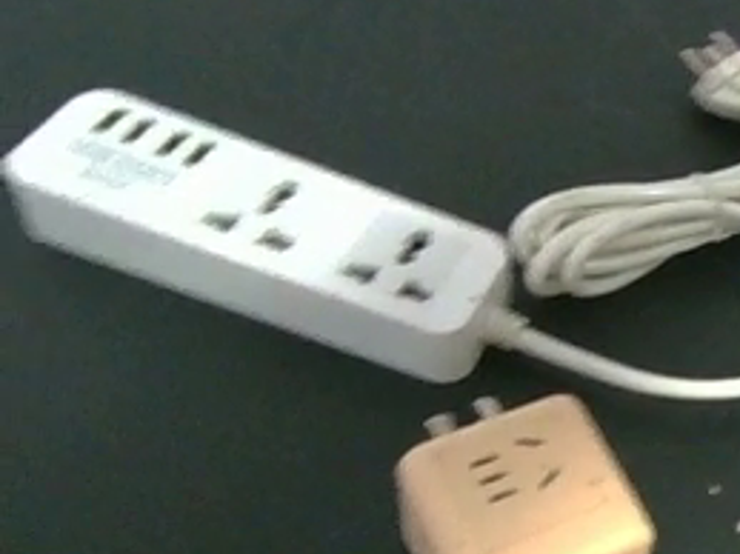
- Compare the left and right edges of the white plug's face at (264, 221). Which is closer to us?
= The right edge.
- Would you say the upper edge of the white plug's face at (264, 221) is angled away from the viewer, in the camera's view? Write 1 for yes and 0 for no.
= 1
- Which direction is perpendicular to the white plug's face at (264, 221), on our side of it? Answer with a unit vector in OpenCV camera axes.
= (-0.07, -0.59, -0.80)
